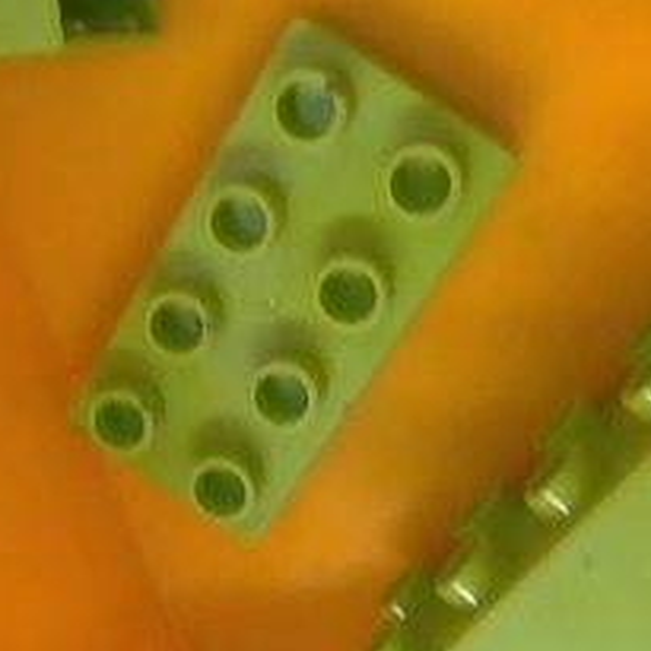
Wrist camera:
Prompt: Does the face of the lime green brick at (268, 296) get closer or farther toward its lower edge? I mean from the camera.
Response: farther

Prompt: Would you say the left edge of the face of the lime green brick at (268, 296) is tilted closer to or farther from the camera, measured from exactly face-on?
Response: farther

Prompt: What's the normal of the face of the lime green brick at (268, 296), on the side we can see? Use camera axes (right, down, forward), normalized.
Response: x=-0.19, y=0.23, z=-0.96

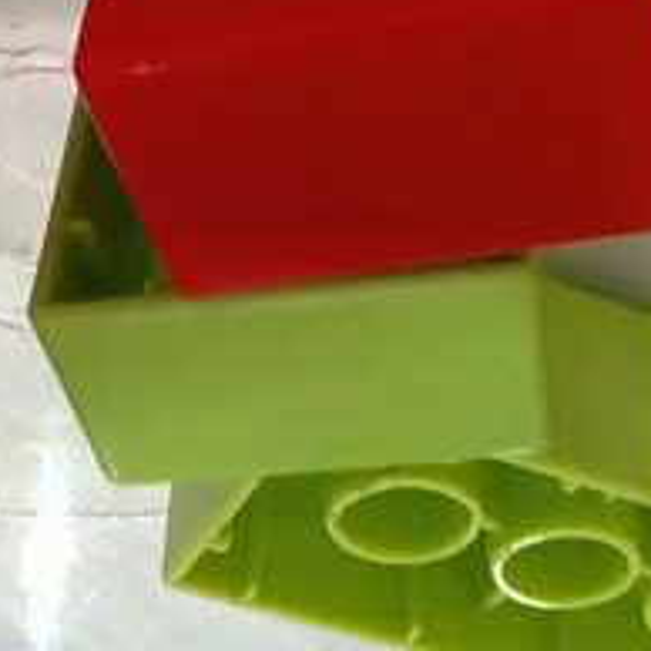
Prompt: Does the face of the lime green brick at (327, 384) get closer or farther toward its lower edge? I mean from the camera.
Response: farther

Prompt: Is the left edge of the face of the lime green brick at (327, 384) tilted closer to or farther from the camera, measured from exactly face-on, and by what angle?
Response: 0 degrees

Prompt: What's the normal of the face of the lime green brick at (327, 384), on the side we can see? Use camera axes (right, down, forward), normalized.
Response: x=0.00, y=0.79, z=-0.61

